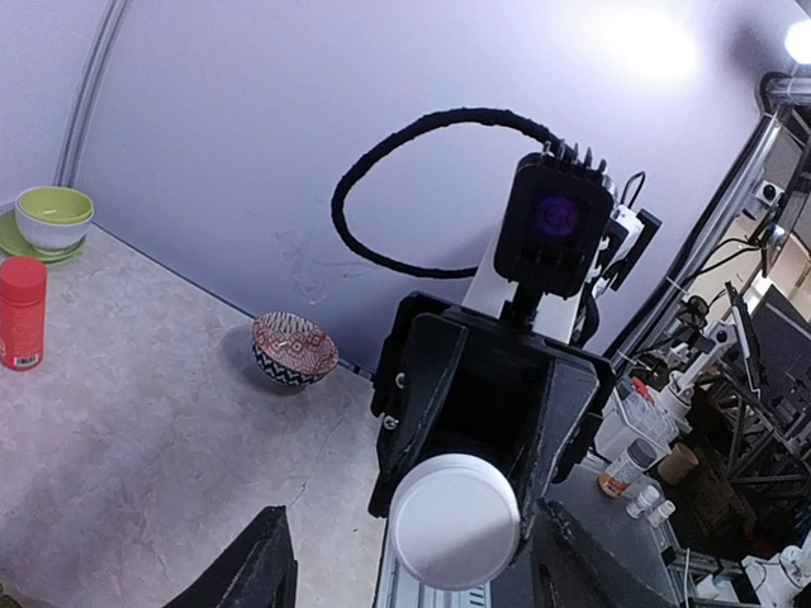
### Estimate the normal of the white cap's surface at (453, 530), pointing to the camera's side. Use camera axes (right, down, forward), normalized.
[-0.16, -0.29, -0.94]

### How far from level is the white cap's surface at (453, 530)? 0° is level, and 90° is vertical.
59°.

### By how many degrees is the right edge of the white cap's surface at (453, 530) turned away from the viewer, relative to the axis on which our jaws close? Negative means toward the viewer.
-8

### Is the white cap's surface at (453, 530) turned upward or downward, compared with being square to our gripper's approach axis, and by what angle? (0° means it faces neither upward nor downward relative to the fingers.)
Upward by 43°.

